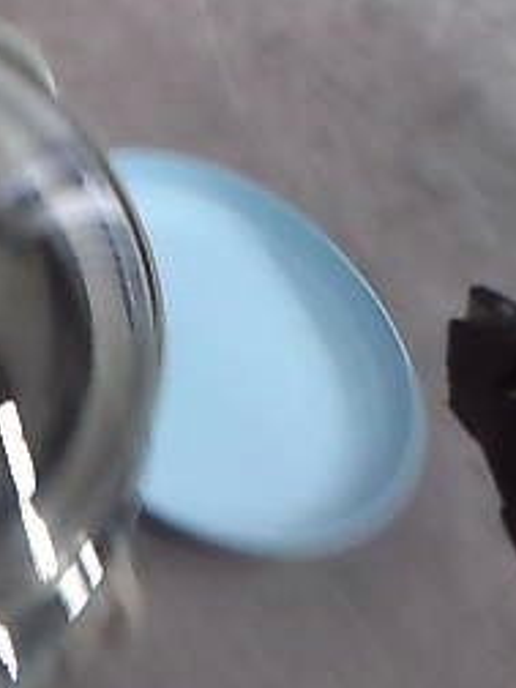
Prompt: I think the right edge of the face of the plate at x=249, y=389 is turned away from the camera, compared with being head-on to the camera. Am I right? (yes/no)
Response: Yes

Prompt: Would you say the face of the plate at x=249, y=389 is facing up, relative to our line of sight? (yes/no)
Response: Yes

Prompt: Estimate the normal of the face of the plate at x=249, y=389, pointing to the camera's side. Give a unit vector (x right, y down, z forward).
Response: [0.41, -0.57, -0.71]

